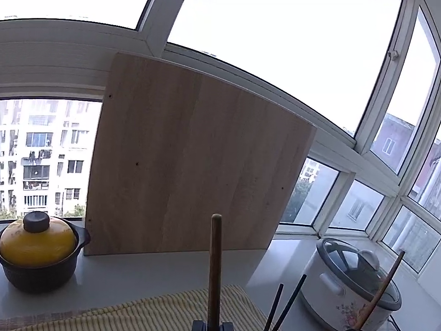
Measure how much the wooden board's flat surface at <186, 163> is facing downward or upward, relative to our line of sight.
17° down

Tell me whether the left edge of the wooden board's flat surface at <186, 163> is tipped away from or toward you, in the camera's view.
toward

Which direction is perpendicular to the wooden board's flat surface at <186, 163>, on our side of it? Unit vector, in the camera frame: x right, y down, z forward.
(0.52, 0.29, -0.80)

